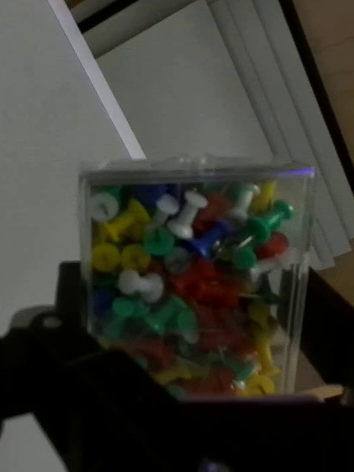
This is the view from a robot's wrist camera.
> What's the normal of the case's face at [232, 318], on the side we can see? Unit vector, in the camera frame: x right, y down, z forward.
(0.15, 0.14, -0.98)
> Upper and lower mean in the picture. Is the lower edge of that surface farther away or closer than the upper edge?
farther away
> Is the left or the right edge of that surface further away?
right
